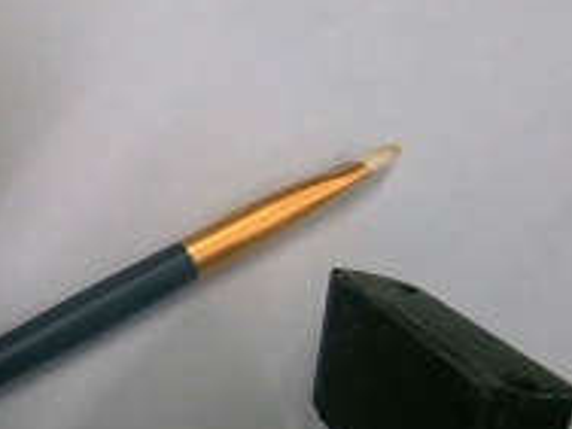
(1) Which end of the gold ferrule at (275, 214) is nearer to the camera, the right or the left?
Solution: left
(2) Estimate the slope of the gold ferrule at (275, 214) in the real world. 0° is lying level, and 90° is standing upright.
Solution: 3 deg
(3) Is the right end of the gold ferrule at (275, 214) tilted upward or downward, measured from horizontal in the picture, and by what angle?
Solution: up by 28 deg
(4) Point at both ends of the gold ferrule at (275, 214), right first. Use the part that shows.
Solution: (367, 164) and (192, 259)
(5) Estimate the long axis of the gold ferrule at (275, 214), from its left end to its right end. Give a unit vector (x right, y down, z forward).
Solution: (0.77, -0.43, 0.47)
